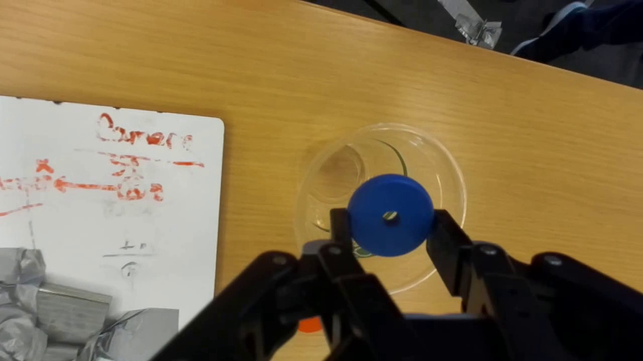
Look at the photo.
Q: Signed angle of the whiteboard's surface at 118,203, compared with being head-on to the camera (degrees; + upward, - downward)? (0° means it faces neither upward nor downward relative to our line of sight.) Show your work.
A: Normal (right, down, forward): x=0.20, y=0.21, z=-0.96
Result: -16
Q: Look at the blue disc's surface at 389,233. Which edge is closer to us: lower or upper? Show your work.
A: Normal (right, down, forward): x=-0.05, y=0.25, z=-0.97
Result: upper
